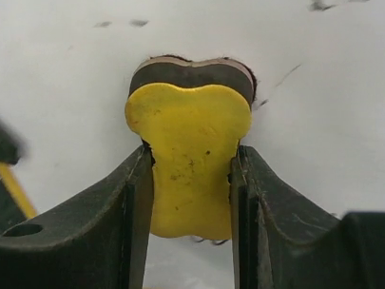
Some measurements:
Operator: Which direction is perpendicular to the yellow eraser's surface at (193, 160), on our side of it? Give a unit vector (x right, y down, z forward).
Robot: x=-0.07, y=0.59, z=-0.80
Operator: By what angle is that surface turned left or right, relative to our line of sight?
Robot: 5° left
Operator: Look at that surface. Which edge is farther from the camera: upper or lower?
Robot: The lower edge
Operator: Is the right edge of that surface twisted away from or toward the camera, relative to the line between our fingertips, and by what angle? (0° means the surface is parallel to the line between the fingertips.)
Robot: 3° toward the camera
